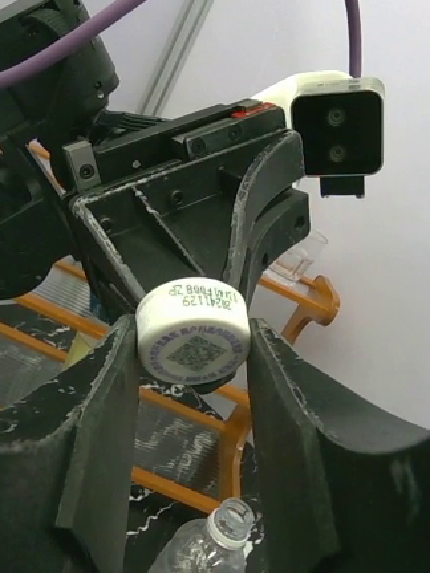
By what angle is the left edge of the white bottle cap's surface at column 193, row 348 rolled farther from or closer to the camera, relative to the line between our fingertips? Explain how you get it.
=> Normal (right, down, forward): [0.09, 0.74, -0.67]
Line between the fingertips: [1.00, -0.01, 0.03]
Result: 4° closer
